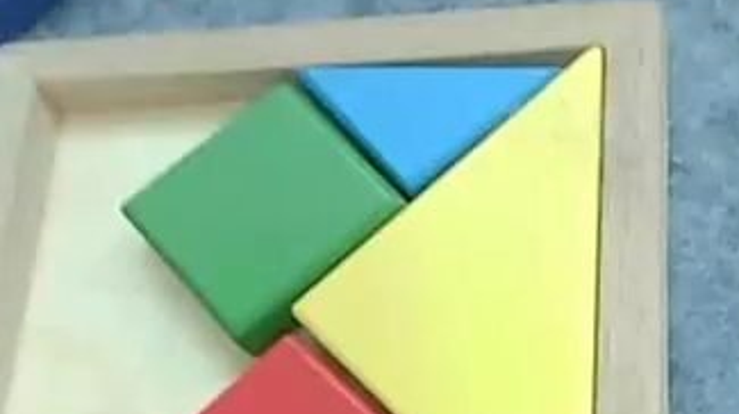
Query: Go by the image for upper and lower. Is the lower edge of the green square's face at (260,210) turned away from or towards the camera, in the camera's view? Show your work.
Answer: Normal (right, down, forward): [-0.36, -0.54, -0.76]
Result: Towards
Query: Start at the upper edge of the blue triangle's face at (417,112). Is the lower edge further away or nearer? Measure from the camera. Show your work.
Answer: Normal (right, down, forward): [-0.34, -0.58, -0.74]
Result: Nearer
